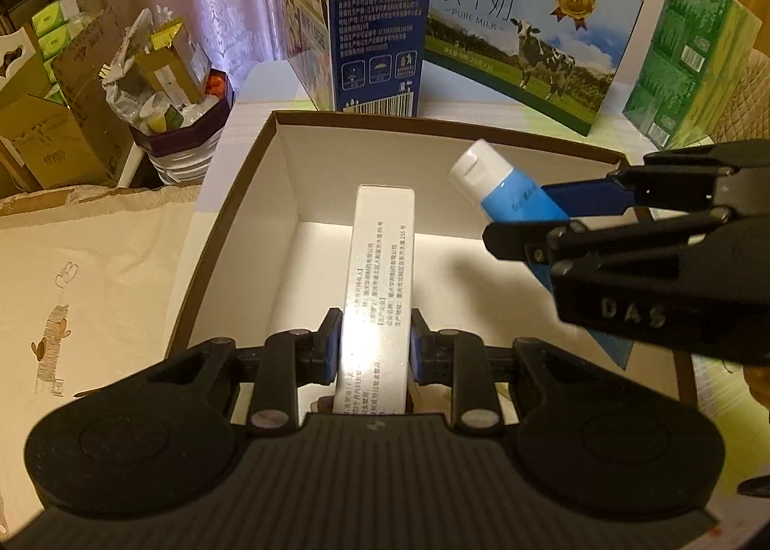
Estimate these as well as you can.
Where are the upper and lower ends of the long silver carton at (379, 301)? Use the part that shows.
(384, 185) and (373, 416)

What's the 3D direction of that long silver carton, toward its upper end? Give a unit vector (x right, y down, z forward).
[0.04, -0.95, 0.31]

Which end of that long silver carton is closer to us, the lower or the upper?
Lower

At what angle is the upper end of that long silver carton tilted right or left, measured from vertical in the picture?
Right by 3°

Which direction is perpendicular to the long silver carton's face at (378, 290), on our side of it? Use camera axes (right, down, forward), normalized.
[0.05, -0.31, -0.95]

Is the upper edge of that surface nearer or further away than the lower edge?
Further away

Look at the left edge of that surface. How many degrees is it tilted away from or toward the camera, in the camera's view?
Toward by 2°

